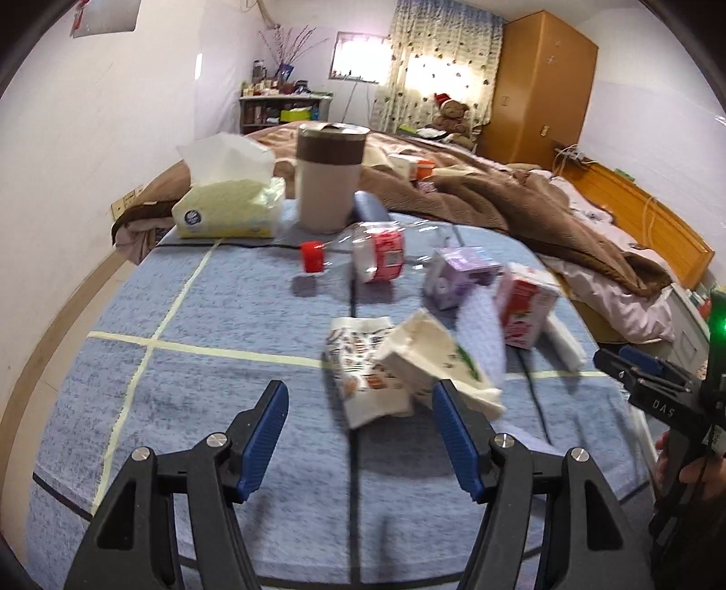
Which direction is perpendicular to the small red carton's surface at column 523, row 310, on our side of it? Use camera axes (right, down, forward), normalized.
(-0.22, 0.50, -0.84)
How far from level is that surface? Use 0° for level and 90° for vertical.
82°
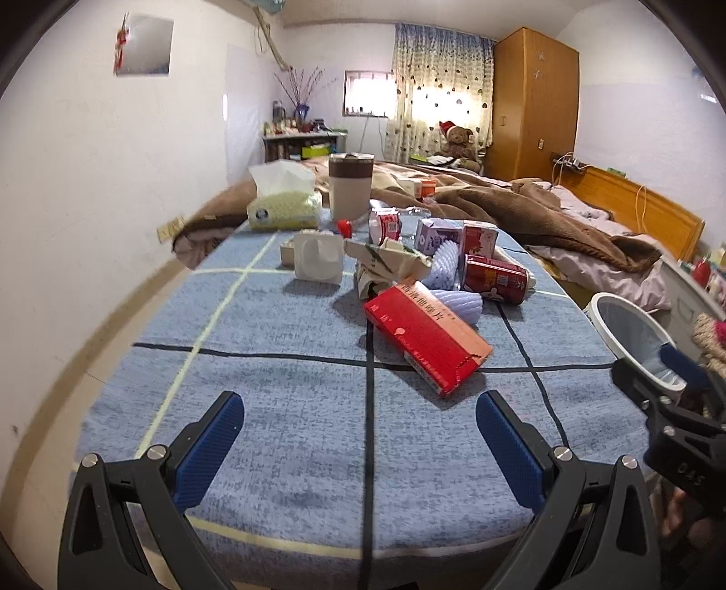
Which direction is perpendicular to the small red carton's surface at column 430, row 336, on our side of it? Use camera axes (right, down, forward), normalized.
(-0.10, -0.62, -0.78)
